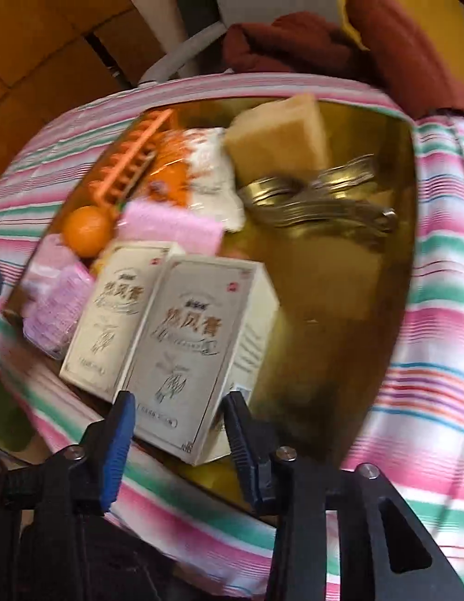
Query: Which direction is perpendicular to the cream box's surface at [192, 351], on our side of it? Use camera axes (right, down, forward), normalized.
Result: [-0.32, -0.36, -0.88]
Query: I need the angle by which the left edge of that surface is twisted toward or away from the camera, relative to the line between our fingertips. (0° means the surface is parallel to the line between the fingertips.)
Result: 29° away from the camera
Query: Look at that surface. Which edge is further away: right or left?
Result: The left edge
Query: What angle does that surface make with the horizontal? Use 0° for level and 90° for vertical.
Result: 5°
